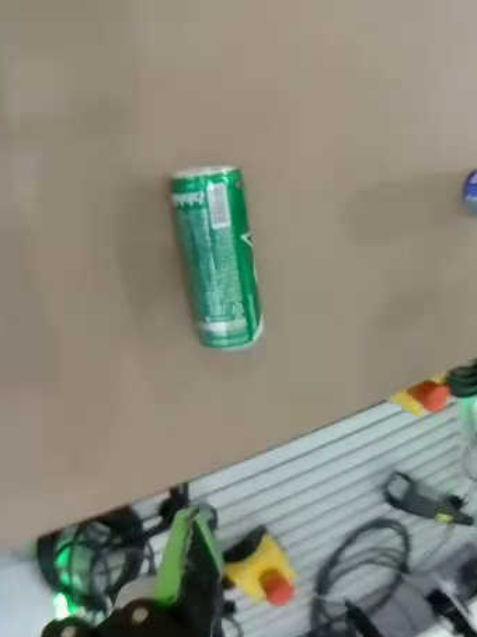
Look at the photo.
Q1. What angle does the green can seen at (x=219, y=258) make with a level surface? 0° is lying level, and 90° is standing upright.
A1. 0 degrees

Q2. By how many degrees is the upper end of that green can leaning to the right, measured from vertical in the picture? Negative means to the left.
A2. -10

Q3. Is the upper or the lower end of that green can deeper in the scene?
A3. lower

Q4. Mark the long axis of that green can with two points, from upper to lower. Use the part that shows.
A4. (x=204, y=166) and (x=235, y=349)

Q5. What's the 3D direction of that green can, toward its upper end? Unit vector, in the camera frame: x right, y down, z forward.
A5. [-0.16, -0.93, -0.34]

